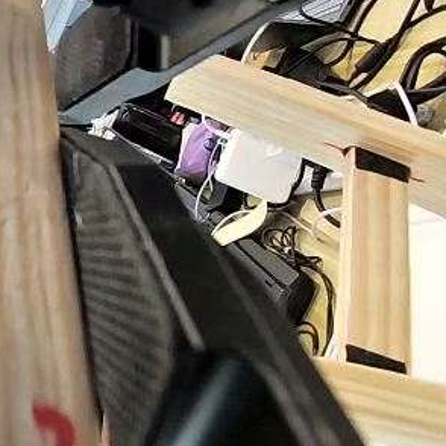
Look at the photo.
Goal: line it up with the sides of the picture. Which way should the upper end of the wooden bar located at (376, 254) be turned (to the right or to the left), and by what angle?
0°
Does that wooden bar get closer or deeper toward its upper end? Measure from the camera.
deeper
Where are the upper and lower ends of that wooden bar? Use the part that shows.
(375, 149) and (375, 366)
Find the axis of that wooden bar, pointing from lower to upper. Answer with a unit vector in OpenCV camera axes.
(0.15, -0.92, 0.37)
